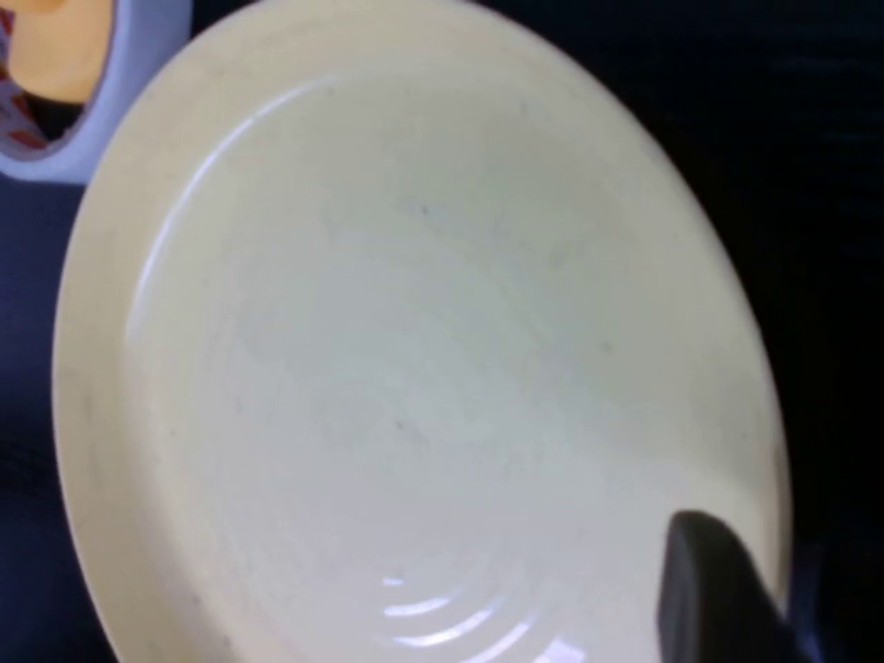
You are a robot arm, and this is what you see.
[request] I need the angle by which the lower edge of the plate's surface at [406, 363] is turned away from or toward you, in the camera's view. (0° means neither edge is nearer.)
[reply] 7 degrees away.
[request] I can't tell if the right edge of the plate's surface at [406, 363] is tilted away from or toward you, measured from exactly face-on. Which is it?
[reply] Toward.
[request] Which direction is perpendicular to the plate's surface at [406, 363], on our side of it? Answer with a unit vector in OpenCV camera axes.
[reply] x=-0.54, y=0.07, z=-0.84
